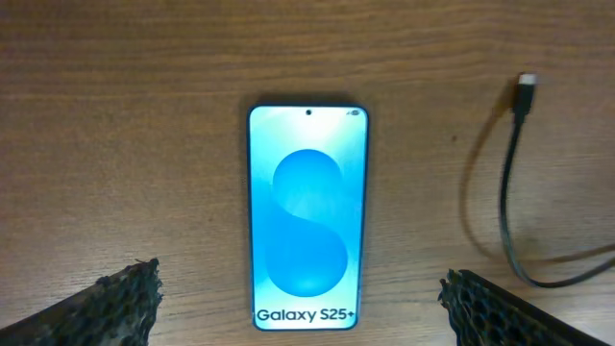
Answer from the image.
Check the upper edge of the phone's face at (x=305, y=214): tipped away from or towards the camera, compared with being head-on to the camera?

towards the camera

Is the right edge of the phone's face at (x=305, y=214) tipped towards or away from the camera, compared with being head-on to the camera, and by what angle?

2° away from the camera

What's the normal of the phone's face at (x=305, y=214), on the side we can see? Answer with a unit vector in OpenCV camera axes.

x=0.04, y=0.21, z=-0.98

